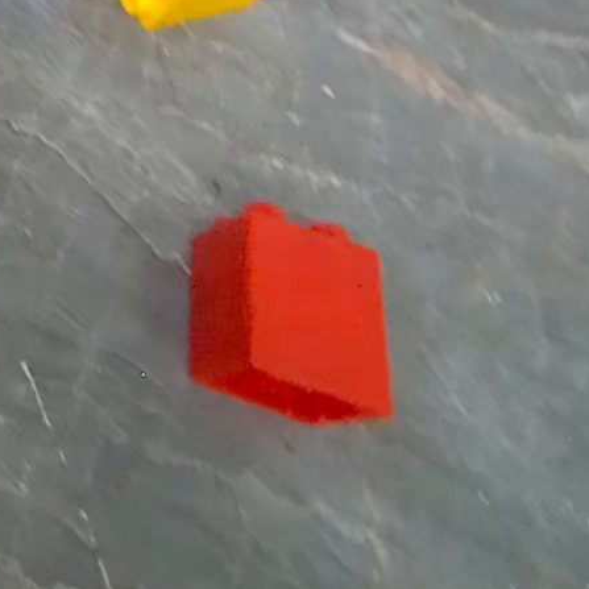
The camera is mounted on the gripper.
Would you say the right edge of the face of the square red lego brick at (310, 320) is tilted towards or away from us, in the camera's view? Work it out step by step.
Normal (right, down, forward): (0.50, -0.24, -0.83)
Result: away
